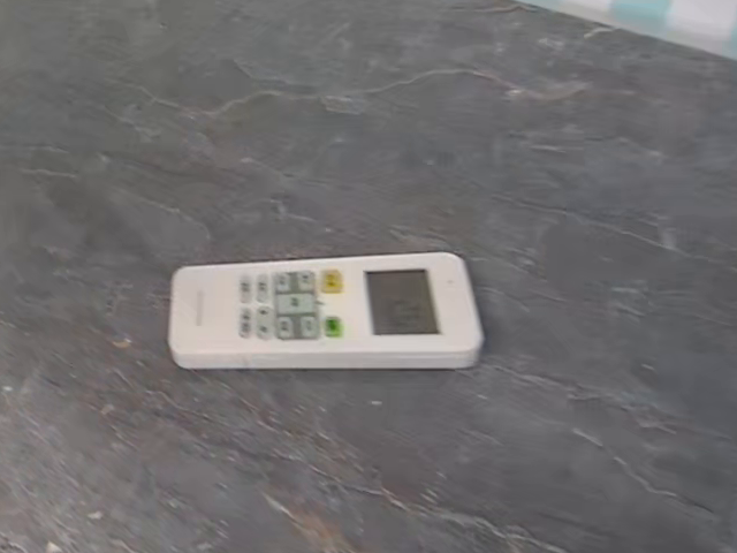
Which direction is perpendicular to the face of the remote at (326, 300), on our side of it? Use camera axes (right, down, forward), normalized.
[0.02, -0.65, -0.76]
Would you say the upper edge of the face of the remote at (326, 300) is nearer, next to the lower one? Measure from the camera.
no
